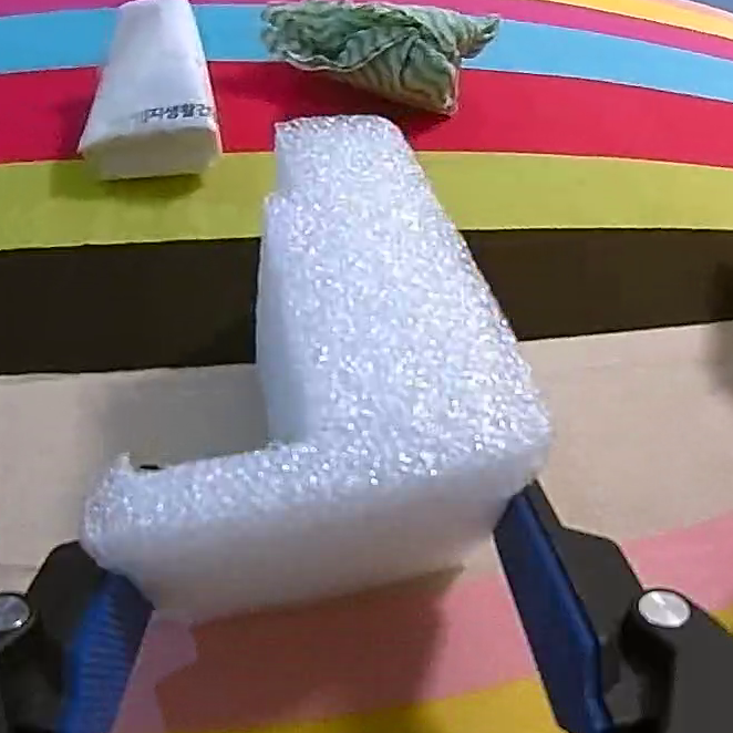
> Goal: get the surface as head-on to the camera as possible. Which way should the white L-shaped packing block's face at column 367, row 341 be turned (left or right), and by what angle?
turn it left by 4 degrees
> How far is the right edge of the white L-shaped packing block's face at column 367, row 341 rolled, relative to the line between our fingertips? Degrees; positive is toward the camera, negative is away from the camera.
0
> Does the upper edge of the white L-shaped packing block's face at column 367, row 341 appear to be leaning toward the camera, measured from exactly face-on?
no
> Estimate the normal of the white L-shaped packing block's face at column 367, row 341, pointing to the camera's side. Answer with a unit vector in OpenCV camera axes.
x=0.05, y=-0.58, z=-0.81
